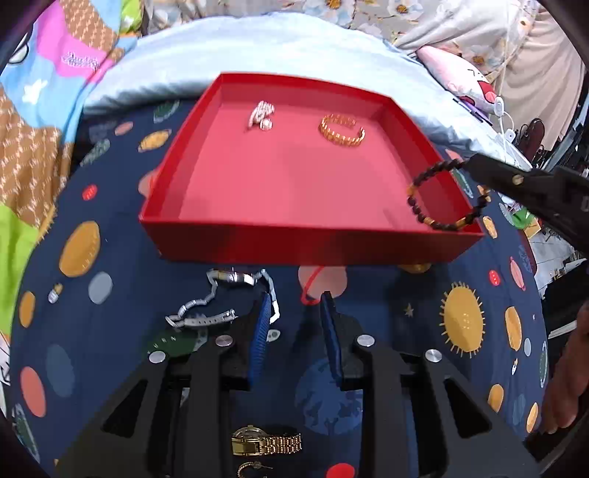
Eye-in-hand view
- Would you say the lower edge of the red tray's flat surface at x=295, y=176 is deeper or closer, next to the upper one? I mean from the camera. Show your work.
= Normal (right, down, forward): [0.16, -0.50, -0.85]
Result: closer
